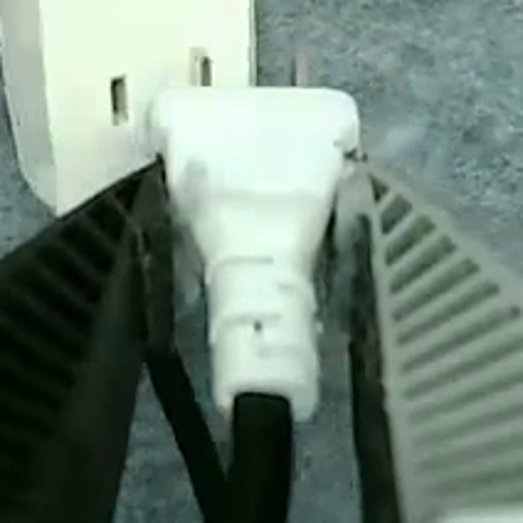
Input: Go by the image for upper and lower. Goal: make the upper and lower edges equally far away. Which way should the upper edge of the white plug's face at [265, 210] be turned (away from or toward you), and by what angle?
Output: turn it toward me by 39°
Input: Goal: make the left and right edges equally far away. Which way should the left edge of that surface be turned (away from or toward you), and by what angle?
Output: turn it away from me by 2°
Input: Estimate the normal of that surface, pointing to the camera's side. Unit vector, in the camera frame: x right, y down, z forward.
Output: [0.03, -0.60, -0.80]
